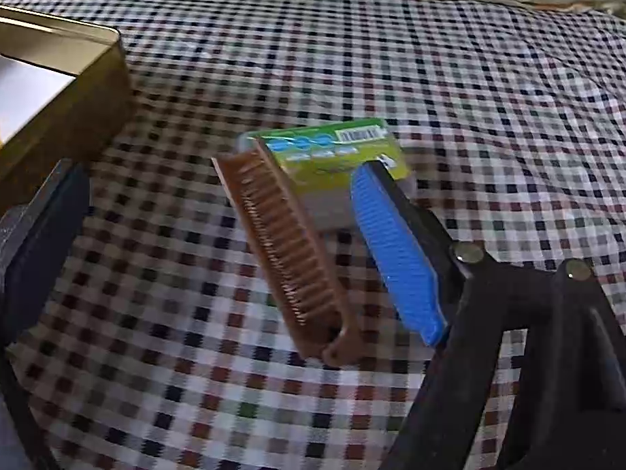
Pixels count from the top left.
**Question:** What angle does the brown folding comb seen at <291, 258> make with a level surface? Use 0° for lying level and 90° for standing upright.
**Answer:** 17 degrees

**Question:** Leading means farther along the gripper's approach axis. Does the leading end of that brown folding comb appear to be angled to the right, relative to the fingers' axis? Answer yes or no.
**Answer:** No

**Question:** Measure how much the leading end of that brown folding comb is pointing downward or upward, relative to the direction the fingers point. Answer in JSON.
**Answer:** {"direction": "up", "degrees": 34}

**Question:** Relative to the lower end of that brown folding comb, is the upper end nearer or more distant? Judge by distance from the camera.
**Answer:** More distant

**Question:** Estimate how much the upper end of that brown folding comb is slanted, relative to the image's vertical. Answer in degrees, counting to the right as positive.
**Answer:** -24

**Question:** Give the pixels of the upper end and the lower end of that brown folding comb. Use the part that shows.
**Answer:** <242, 145> and <340, 369>

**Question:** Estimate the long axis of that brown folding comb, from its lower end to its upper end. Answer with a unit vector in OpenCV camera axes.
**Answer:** (-0.42, -0.89, 0.18)

